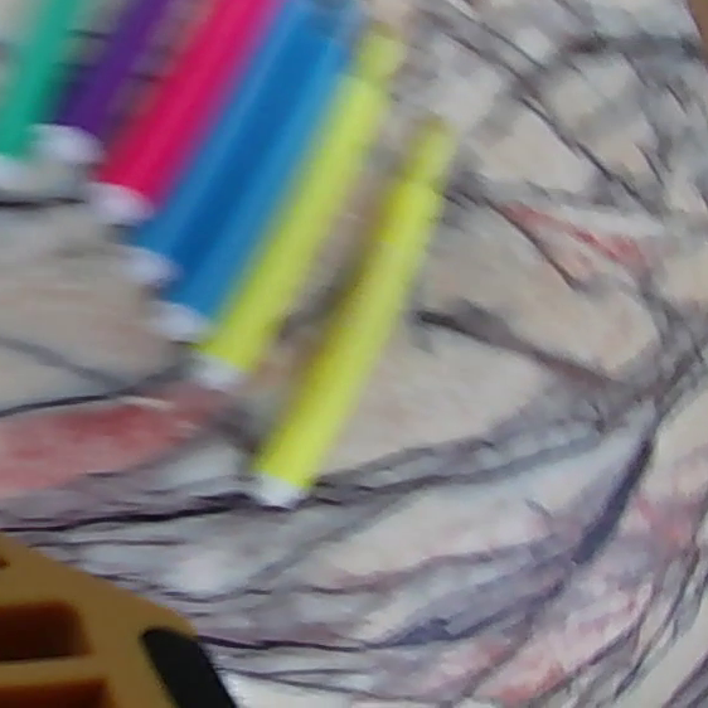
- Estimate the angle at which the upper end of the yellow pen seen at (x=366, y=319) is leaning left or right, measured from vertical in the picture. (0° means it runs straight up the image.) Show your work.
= Ends: upper (x=444, y=122); lower (x=264, y=504)
Result: 25 degrees right
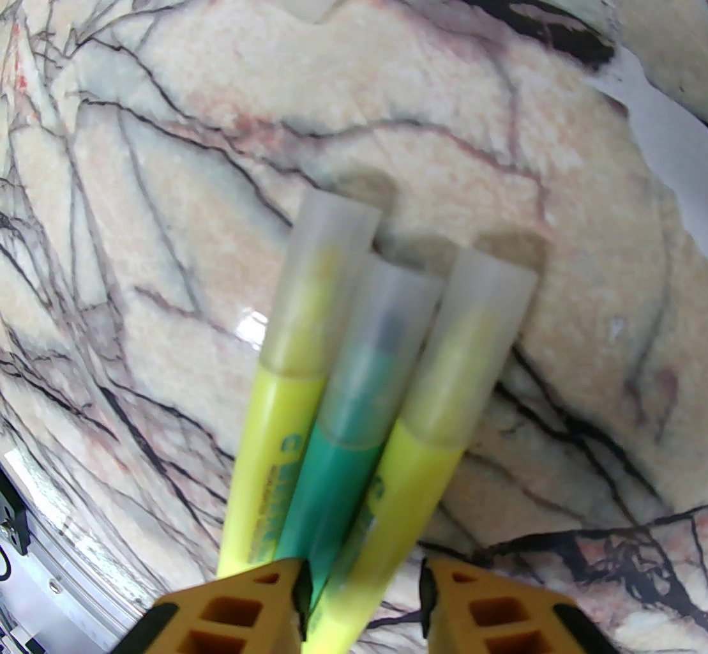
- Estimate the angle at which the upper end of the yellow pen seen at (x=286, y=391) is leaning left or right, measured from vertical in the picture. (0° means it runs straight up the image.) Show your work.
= Ends: upper (x=341, y=196); lower (x=242, y=583)
Result: 14 degrees right
